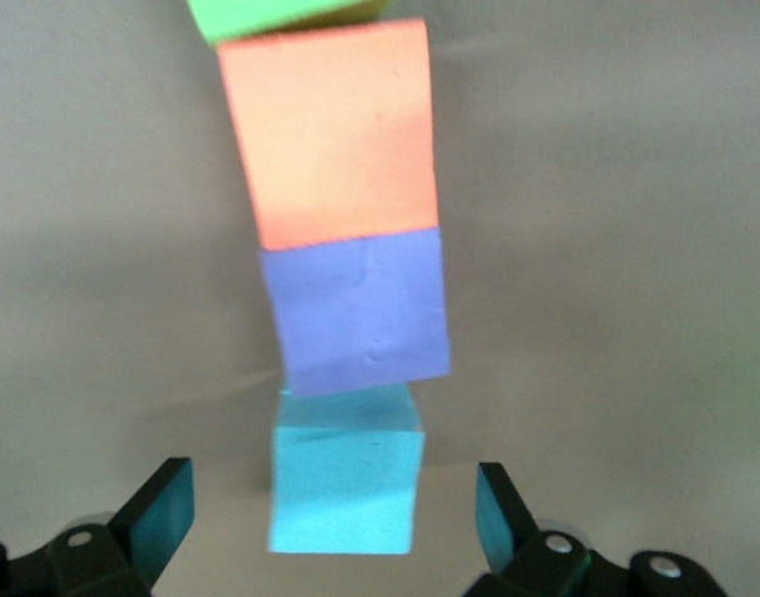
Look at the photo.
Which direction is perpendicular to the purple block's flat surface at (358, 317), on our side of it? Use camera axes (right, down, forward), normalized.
[0.14, 0.38, -0.92]

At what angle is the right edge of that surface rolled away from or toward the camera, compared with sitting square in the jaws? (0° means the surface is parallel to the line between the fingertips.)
6° away

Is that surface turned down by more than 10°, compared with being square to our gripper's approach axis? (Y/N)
Y

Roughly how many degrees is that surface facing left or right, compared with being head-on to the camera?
6° right

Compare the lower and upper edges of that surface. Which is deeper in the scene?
lower

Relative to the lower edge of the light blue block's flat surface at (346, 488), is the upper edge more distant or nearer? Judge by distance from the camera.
nearer

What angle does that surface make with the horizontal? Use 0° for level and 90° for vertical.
4°

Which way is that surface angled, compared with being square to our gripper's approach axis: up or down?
down

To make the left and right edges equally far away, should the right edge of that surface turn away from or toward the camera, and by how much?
turn it 4° toward the camera

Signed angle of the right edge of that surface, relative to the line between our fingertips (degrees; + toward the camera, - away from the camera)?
-4

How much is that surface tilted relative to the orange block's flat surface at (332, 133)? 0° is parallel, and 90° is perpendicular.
7°

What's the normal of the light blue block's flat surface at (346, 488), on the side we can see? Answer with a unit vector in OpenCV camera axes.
[0.11, 0.33, -0.94]

